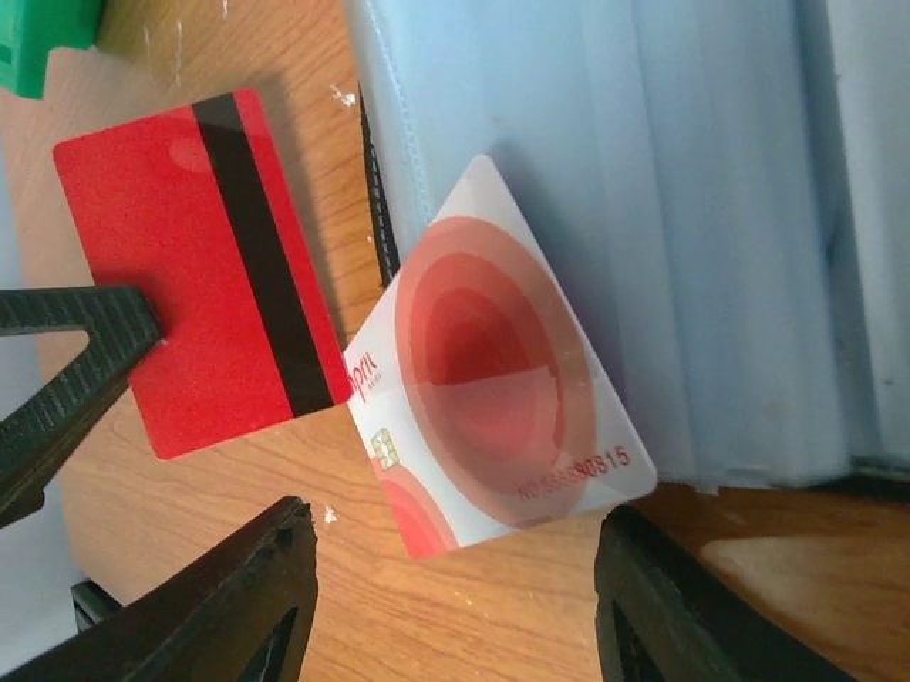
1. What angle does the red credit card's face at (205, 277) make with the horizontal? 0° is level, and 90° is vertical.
50 degrees.
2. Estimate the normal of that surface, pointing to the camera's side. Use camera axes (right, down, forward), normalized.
x=0.10, y=0.00, z=-1.00
